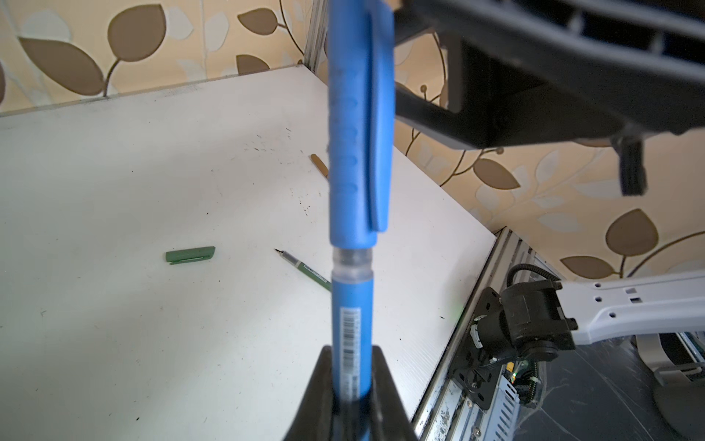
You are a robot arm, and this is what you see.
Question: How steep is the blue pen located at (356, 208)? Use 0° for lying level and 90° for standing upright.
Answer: 45°

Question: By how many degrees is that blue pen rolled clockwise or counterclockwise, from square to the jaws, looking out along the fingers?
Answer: clockwise by 3°

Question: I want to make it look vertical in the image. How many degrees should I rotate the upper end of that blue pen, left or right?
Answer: turn it left by 2°

